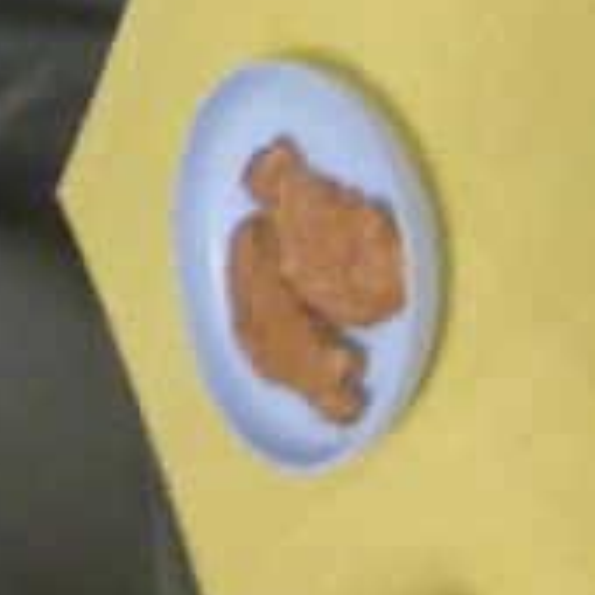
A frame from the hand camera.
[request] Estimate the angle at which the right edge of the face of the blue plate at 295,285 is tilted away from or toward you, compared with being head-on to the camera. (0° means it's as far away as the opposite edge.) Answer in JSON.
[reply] {"direction": "toward", "degrees": 55}
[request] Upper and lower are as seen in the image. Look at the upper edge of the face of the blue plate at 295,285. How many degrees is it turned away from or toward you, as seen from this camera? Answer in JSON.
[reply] {"direction": "toward", "degrees": 6}
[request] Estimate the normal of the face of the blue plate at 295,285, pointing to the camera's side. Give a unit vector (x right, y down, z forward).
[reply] (-0.82, 0.07, -0.57)
